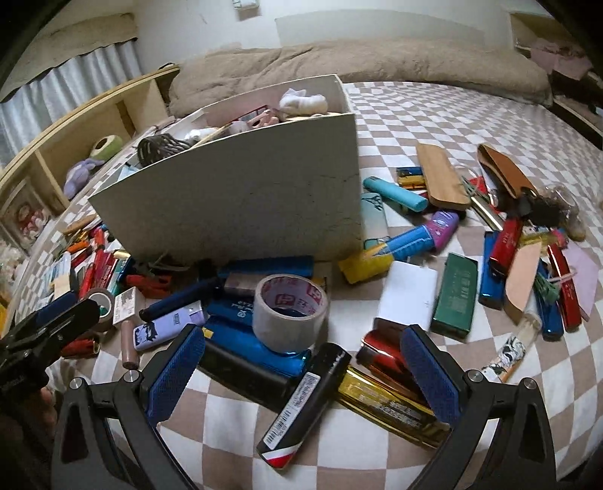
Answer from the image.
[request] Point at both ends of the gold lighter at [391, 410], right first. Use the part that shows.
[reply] [445, 438] and [339, 378]
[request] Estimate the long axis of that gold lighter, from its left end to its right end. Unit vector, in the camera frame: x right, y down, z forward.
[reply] x=0.74, y=0.35, z=-0.58
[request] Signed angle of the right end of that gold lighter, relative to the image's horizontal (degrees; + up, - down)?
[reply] -30
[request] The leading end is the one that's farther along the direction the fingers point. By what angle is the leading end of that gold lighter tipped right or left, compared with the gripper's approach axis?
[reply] left by 50°
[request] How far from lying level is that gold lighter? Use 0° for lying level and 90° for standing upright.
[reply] 1°
